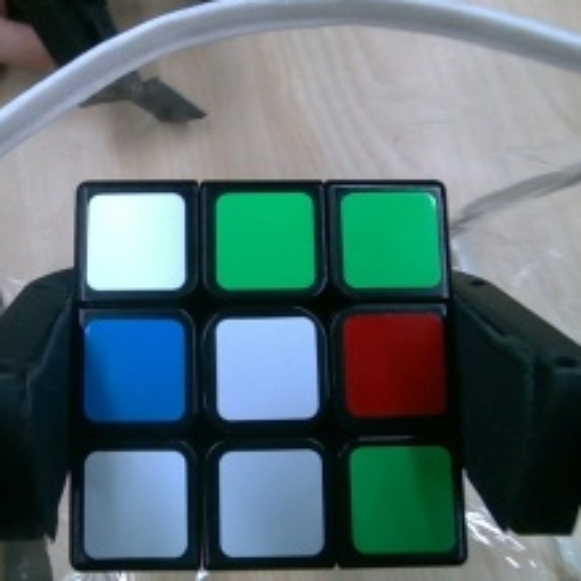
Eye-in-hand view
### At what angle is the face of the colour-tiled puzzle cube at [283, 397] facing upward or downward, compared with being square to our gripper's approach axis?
up by 26 degrees

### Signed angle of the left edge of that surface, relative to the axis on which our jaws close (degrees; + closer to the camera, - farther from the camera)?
-1

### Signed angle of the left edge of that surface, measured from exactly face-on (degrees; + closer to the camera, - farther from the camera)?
8

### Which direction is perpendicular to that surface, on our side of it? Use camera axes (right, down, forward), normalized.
(0.14, -0.10, -0.98)

